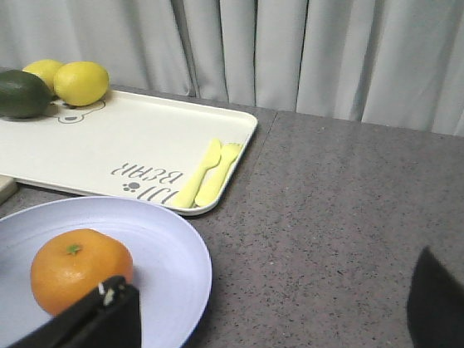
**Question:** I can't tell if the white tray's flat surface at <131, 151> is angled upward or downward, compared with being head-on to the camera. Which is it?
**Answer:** Up

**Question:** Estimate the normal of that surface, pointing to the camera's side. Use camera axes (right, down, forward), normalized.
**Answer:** [0.02, -0.83, -0.55]

